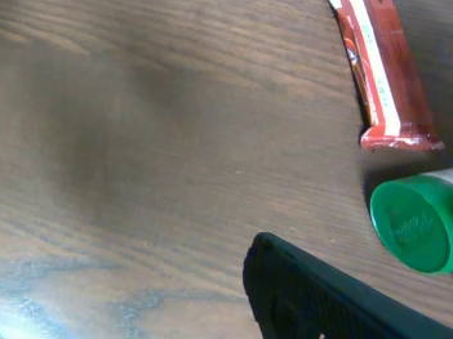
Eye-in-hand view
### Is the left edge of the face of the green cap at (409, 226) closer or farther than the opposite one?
Farther.

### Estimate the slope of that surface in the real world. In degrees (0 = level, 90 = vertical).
88 degrees.

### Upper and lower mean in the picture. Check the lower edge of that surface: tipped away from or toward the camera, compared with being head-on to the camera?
Away from the camera.

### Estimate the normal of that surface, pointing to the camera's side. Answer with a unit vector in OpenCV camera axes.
[-0.93, 0.19, -0.32]

